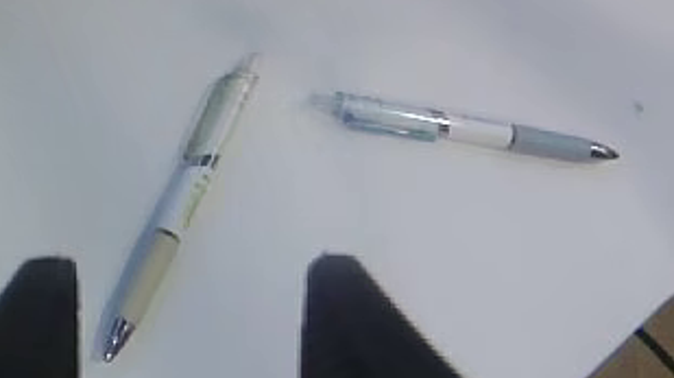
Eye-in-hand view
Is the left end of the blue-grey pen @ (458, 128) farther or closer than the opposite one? Closer
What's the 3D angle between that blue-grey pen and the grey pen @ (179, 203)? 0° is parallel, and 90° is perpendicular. 71 degrees
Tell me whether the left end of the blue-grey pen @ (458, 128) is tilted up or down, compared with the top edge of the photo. Up
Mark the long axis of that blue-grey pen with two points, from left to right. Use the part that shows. (312, 102) and (617, 157)
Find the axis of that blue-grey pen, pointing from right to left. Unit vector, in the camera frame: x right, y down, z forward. x=-0.94, y=-0.15, z=-0.30
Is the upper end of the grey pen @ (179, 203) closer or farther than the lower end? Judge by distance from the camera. Farther
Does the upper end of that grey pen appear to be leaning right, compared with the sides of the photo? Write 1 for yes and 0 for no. 1
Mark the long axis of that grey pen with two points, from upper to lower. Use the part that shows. (250, 53) and (105, 361)
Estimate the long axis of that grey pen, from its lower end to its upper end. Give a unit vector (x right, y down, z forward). x=0.34, y=-0.85, z=0.41
